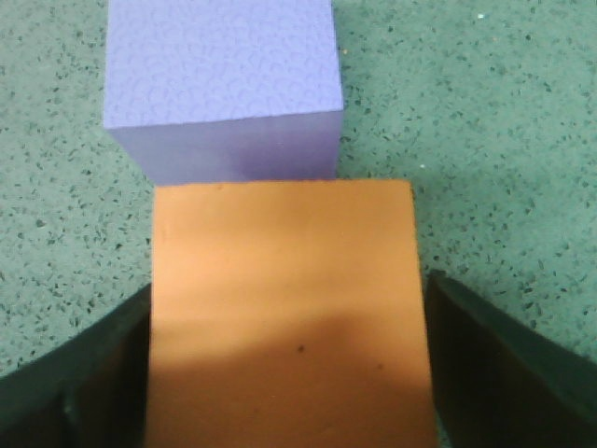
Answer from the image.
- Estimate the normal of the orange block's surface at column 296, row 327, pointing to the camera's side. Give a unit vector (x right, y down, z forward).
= (0.04, -0.24, -0.97)
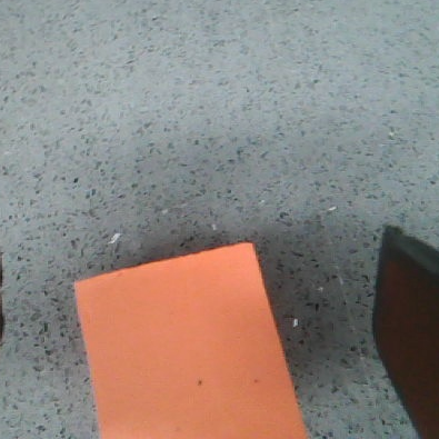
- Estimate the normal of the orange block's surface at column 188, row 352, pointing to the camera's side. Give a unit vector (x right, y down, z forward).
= (0.10, -0.29, -0.95)
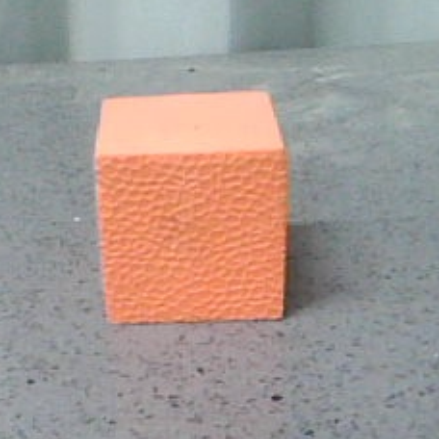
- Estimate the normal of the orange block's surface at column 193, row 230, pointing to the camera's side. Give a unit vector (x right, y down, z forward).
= (0.01, 0.45, -0.89)
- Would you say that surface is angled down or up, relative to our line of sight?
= down
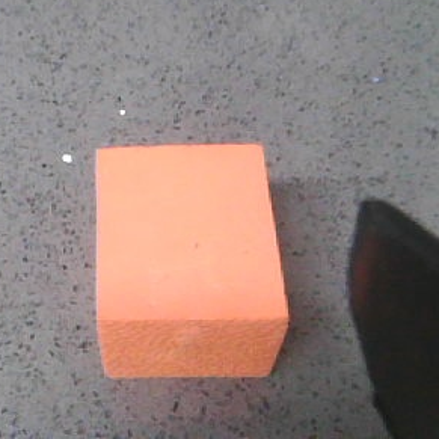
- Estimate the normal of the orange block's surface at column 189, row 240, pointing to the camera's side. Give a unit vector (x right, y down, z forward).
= (0.07, -0.45, -0.89)
